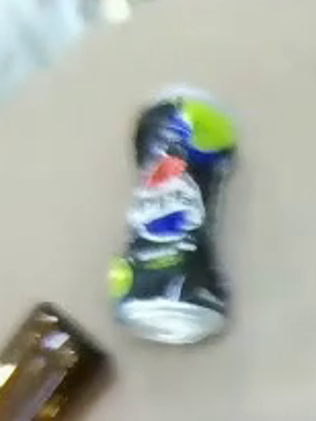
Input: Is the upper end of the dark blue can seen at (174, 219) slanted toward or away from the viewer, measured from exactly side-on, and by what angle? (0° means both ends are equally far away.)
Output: Away by 26 degrees.
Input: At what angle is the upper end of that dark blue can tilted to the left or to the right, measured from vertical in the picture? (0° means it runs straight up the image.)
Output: Right by 6 degrees.
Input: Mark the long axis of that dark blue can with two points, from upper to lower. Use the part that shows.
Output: (190, 94) and (163, 344)
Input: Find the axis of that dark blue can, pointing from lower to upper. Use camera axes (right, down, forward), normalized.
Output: [0.10, -0.89, 0.44]
